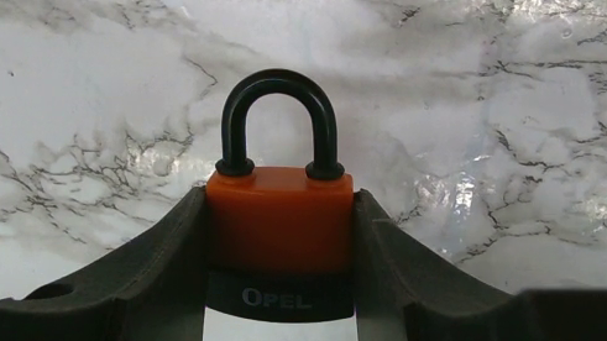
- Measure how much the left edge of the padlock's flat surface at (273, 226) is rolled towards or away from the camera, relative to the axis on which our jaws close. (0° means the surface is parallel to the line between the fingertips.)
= away by 4°
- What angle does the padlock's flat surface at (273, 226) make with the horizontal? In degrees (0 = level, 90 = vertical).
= 5°
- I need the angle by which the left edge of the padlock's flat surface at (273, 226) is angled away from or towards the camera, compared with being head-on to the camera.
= away by 8°
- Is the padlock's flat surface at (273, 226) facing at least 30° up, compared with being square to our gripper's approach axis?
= yes
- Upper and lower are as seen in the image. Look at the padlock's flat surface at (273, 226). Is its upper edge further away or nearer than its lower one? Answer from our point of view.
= nearer
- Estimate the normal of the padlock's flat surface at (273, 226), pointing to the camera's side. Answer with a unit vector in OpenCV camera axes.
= [-0.07, 0.21, -0.97]
